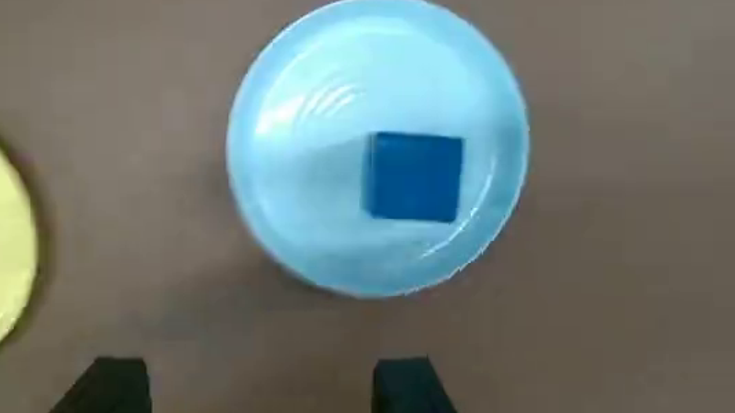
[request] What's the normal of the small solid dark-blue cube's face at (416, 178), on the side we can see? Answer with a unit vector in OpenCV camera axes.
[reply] [0.13, 0.13, -0.98]
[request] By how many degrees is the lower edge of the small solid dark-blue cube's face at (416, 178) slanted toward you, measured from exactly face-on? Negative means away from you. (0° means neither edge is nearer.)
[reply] -5
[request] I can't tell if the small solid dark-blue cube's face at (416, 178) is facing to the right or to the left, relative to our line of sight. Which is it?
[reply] right
